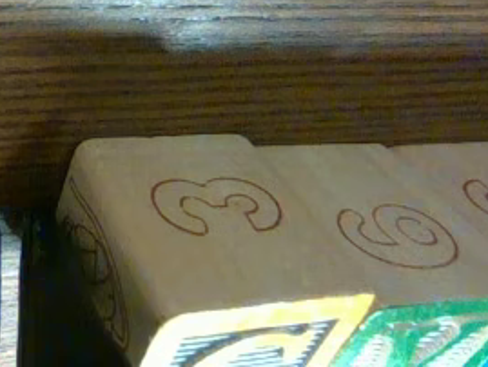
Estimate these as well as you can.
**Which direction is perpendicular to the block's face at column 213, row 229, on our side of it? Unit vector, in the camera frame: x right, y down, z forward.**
(0.35, -0.69, -0.63)

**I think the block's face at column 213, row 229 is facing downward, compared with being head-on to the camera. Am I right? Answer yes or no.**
no

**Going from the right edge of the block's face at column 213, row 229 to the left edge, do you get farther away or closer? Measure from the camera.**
closer

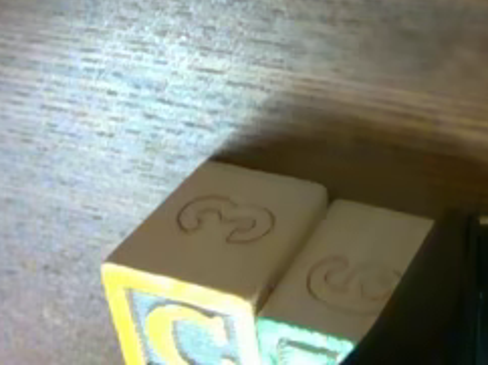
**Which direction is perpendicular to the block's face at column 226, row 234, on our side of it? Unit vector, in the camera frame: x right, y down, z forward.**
(-0.17, -0.75, -0.64)

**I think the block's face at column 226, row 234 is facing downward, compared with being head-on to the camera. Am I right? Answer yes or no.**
no

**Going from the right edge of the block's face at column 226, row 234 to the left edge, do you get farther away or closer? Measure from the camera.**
farther away

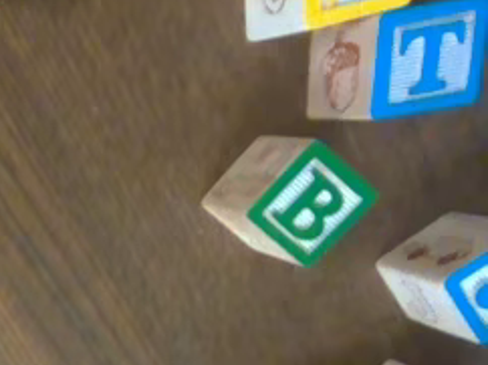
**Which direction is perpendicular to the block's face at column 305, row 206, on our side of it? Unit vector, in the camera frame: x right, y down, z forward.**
(0.46, 0.09, -0.88)

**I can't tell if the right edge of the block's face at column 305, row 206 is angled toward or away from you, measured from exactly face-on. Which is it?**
away from me

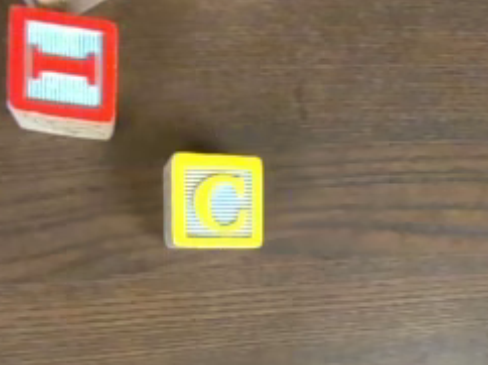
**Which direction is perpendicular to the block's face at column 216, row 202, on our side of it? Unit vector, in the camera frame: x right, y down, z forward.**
(0.20, -0.13, -0.97)

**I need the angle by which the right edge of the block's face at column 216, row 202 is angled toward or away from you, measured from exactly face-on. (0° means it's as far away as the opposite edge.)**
9 degrees away from me

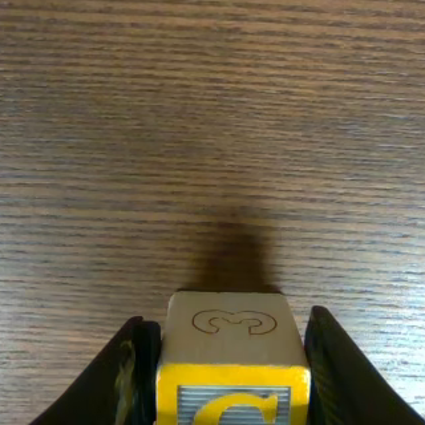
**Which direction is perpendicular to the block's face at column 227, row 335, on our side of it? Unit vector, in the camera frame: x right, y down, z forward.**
(0.02, -0.95, -0.32)

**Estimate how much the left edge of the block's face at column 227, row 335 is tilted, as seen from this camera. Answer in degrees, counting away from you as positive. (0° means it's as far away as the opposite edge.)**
-3

